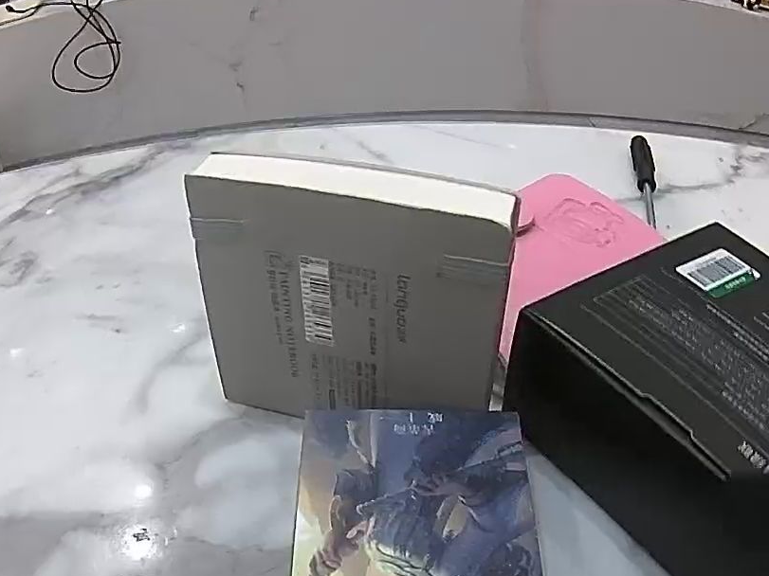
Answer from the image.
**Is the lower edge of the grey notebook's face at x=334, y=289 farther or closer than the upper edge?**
Farther

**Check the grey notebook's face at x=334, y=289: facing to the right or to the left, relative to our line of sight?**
Left

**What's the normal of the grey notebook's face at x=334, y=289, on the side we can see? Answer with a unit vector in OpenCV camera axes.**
(-0.35, 0.54, -0.76)

